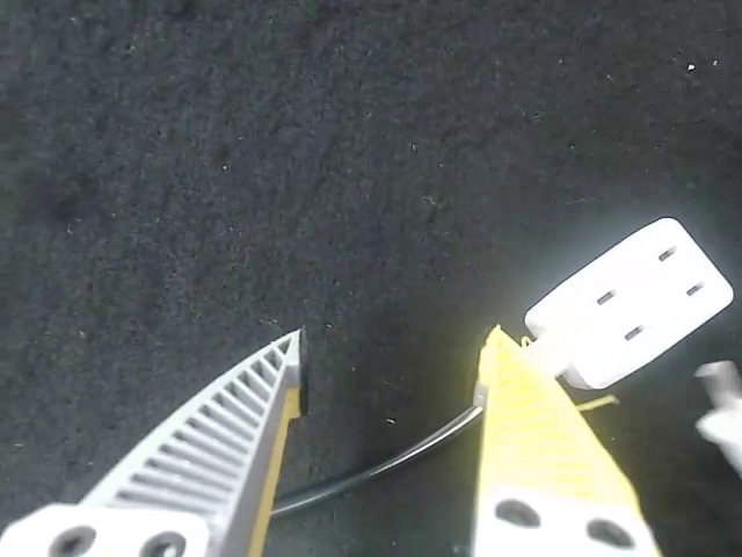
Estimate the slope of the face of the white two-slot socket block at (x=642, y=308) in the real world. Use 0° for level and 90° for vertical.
5°
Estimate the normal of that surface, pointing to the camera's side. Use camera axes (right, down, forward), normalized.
(-0.02, -0.16, -0.99)
